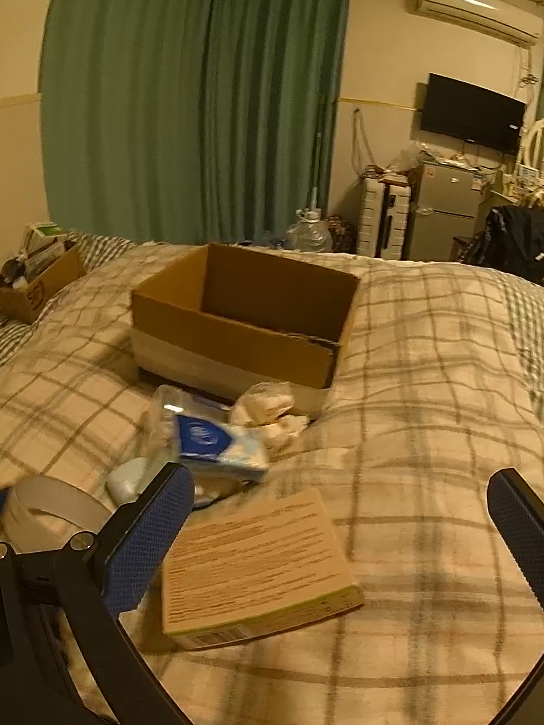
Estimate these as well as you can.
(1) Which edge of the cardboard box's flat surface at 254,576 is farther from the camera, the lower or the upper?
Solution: Upper.
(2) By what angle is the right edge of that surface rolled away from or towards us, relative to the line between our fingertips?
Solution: 12° towards.
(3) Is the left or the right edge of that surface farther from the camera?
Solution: Left.
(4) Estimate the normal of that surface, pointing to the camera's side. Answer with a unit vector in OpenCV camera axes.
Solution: (-0.30, -0.86, -0.42)
